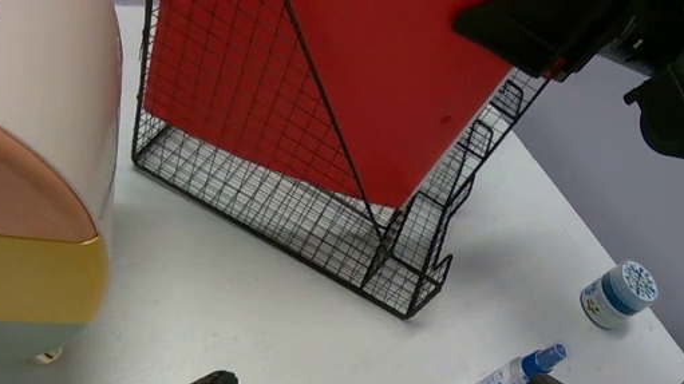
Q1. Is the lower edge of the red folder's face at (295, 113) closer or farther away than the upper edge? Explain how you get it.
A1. Normal (right, down, forward): x=-0.03, y=0.73, z=-0.69
Result: farther away

